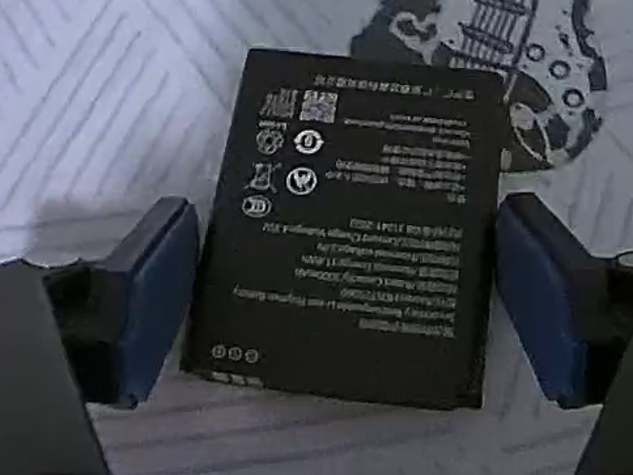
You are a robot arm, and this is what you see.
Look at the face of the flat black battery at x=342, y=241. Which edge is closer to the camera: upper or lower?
the lower edge
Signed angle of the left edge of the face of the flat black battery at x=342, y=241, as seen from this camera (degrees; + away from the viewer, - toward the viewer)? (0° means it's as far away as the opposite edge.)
5
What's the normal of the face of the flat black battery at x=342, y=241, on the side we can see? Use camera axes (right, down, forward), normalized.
(-0.10, -0.27, -0.96)
